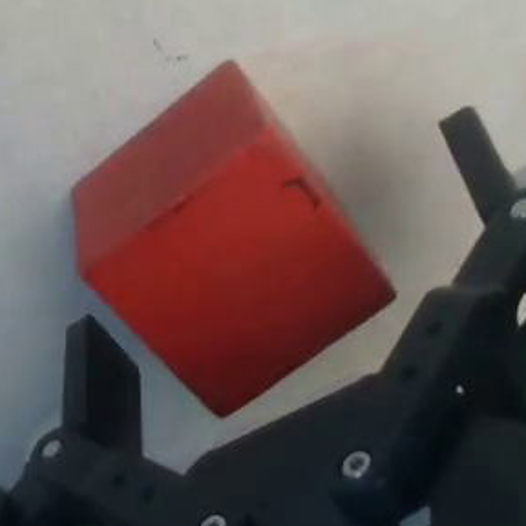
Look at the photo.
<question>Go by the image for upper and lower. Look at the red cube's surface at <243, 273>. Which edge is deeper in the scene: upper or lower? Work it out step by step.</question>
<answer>Normal (right, down, forward): x=0.15, y=0.42, z=-0.89
Result: The lower edge.</answer>
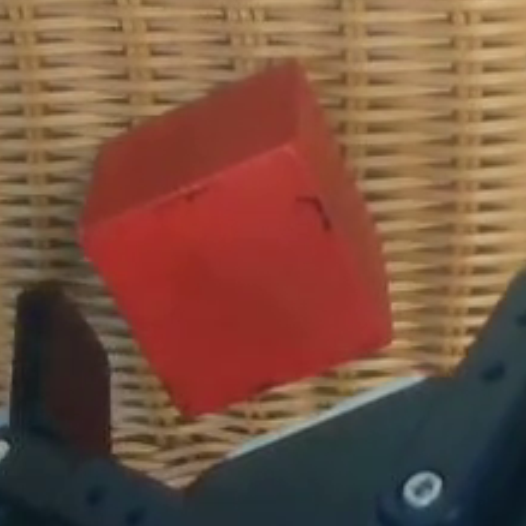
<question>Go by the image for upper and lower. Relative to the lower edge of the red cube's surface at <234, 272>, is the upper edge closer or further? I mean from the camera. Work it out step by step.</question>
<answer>Normal (right, down, forward): x=-0.01, y=0.47, z=-0.88
Result: Closer.</answer>
